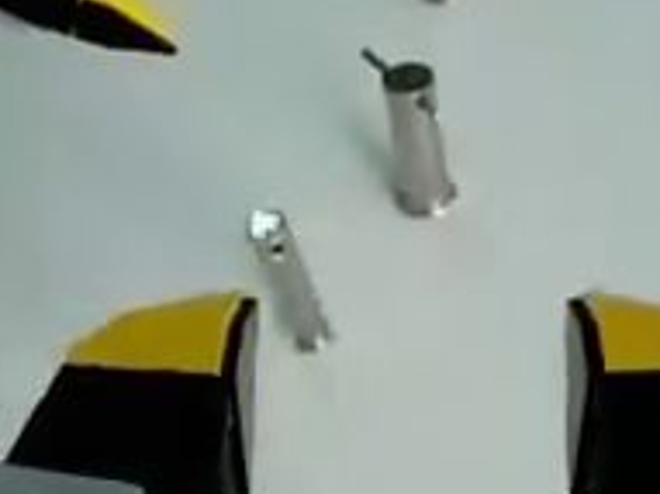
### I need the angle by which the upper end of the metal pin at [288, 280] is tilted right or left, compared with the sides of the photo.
22 degrees left

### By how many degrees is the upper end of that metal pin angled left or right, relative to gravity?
0 degrees

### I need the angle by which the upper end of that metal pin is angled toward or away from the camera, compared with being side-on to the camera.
51 degrees toward

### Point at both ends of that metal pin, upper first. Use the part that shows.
[261, 209] and [317, 350]

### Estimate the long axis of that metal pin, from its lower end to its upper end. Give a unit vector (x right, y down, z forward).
x=-0.19, y=-0.63, z=-0.76

